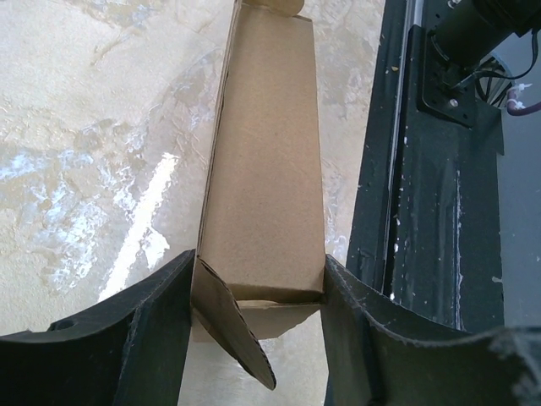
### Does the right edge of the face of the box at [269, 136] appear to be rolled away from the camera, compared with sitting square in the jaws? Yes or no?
Yes.

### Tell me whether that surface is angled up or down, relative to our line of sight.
Up.

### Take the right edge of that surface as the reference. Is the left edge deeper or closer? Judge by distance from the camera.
Closer.

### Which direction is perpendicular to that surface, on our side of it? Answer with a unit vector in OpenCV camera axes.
x=0.23, y=-0.46, z=-0.86

